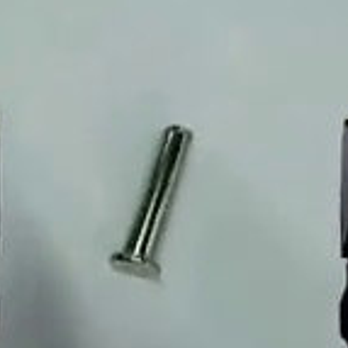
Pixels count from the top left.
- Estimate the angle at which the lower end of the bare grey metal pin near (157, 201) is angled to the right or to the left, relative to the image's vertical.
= 18 deg left
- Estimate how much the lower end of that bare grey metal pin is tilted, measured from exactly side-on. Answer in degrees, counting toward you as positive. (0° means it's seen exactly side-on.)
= 18
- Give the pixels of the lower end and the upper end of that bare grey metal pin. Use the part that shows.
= (132, 274) and (180, 126)
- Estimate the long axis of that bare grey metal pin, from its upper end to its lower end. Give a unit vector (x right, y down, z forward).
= (-0.26, 0.90, -0.36)
